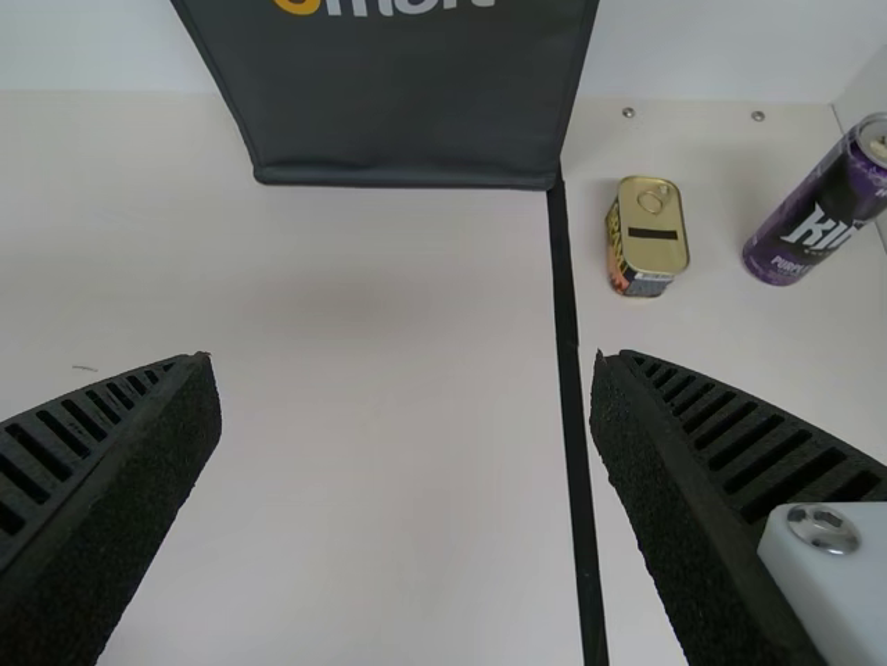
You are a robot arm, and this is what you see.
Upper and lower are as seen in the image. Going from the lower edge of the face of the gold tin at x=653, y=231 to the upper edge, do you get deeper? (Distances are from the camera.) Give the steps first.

Normal (right, down, forward): (0.00, -0.39, -0.92)
Result: yes

